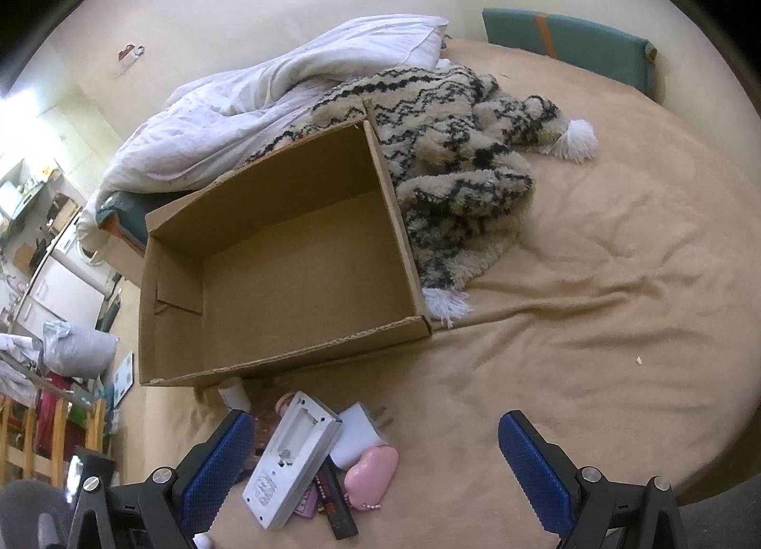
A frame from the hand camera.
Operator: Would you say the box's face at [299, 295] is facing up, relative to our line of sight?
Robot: yes
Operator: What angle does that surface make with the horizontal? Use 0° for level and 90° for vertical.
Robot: 16°
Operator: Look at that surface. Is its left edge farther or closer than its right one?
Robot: farther
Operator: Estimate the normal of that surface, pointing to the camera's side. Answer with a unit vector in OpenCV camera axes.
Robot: x=-0.25, y=-0.36, z=-0.90
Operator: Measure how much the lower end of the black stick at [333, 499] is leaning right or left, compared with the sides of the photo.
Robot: 18° right
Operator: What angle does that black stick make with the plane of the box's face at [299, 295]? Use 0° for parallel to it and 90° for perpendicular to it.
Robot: 12°
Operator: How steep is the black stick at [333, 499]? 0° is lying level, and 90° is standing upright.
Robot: 4°
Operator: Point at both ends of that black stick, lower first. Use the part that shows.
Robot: [346, 538] and [321, 459]
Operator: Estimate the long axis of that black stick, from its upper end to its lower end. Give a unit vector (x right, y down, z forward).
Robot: x=0.31, y=0.73, z=-0.61
